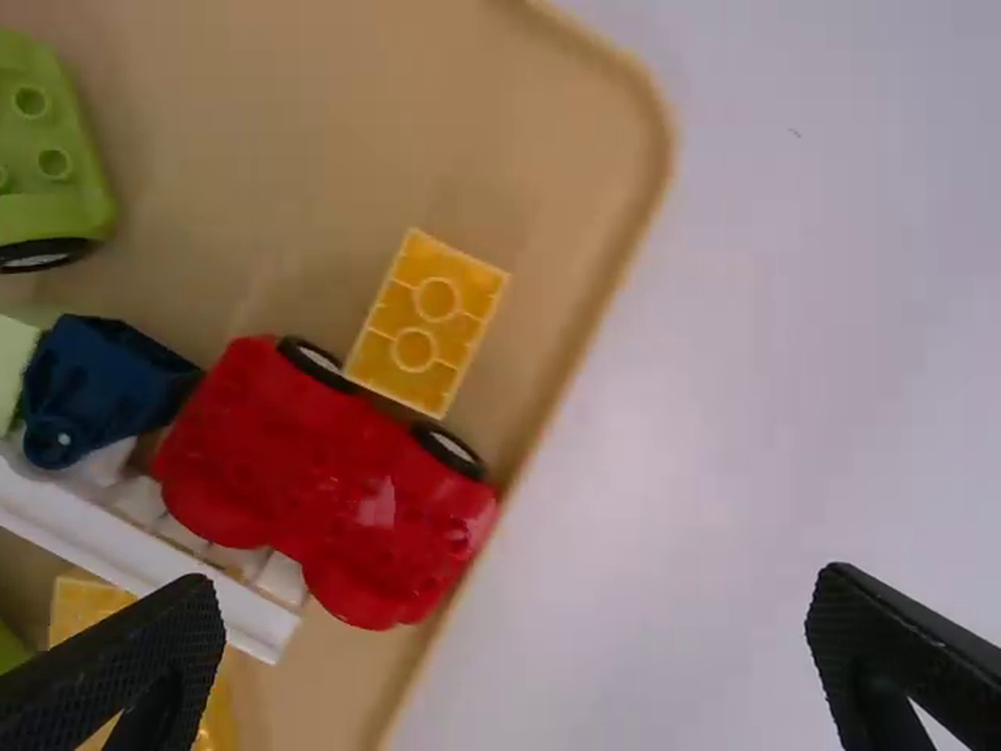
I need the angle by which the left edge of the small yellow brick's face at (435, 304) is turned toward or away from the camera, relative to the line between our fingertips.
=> 4° toward the camera
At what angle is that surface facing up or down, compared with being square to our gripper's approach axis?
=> 20° up
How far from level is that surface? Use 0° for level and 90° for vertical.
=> 3°
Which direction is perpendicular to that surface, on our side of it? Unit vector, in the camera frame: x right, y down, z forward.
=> [0.05, 0.10, -0.99]
